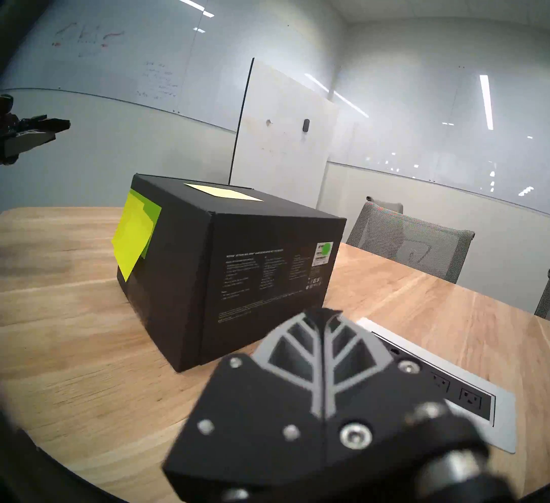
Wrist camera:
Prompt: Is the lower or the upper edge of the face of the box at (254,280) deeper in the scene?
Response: lower

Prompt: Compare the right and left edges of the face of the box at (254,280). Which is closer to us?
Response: left

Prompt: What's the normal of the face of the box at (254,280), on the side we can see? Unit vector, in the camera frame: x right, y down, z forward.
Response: [0.66, 0.35, -0.66]

